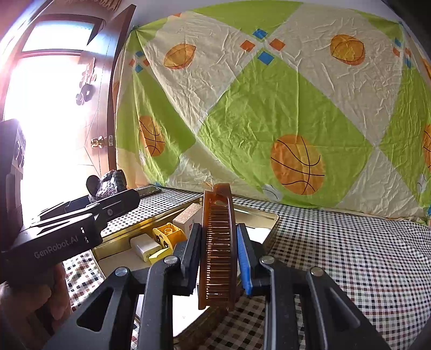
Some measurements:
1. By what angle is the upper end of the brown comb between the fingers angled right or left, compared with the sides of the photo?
1° right
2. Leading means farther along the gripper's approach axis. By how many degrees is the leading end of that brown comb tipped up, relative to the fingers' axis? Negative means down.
40
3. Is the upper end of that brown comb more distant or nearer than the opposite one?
More distant
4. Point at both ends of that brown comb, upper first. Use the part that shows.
(219, 183) and (216, 310)
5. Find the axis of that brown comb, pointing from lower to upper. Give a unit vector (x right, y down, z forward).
x=0.03, y=-0.78, z=0.63
